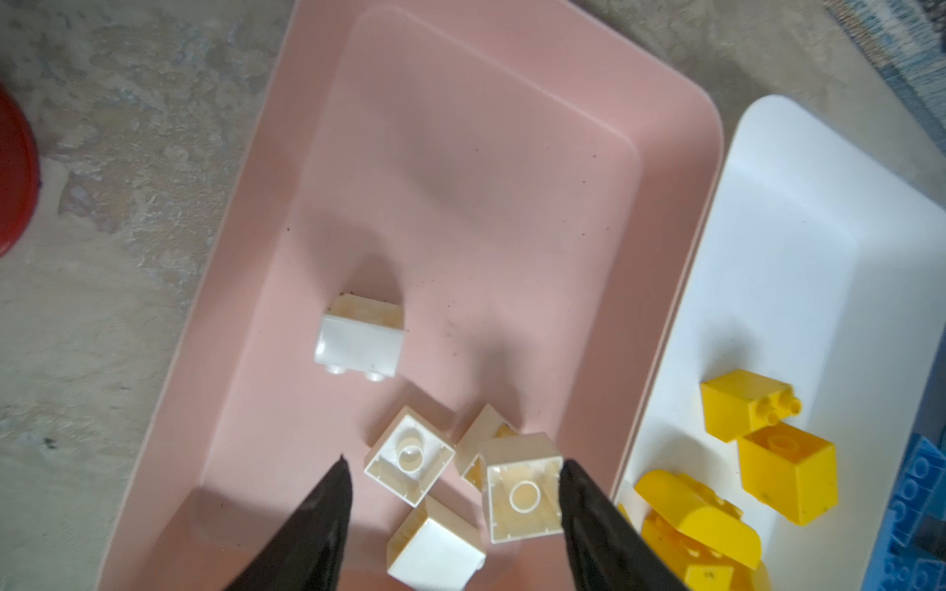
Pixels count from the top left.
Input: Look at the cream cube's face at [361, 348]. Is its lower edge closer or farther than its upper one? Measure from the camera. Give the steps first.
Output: Normal (right, down, forward): x=0.26, y=0.17, z=-0.95
Result: Farther.
